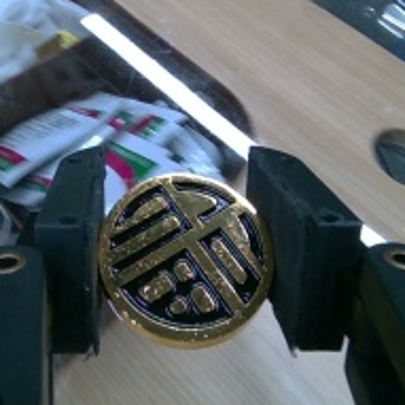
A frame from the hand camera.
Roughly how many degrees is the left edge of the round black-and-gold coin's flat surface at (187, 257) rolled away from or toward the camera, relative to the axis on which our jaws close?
away by 1°
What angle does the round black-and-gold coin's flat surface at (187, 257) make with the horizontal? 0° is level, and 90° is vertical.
6°
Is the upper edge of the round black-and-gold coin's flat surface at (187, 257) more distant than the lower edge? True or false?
true
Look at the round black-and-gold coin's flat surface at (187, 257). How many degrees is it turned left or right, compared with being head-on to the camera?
right by 5°
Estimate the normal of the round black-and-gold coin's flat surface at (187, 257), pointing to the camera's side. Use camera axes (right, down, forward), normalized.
[0.12, -0.44, -0.89]
